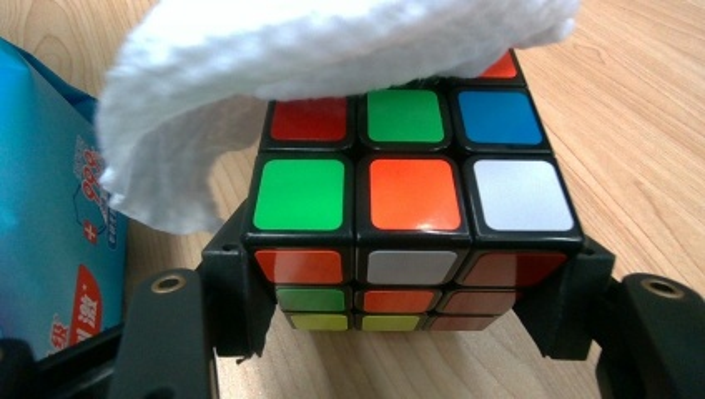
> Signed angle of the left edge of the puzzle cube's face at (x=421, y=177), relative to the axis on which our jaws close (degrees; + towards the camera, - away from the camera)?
-1
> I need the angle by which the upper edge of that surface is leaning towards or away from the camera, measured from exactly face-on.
34 degrees away
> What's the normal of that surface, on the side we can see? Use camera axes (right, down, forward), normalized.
(-0.01, -0.50, -0.86)
